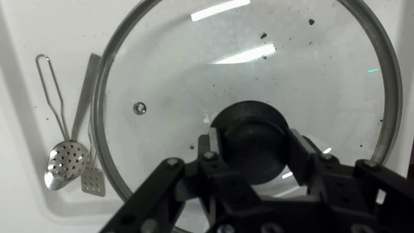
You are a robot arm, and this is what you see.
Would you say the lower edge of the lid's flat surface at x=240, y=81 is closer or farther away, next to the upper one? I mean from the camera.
Farther away
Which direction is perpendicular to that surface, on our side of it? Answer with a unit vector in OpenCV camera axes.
x=0.00, y=0.29, z=-0.96
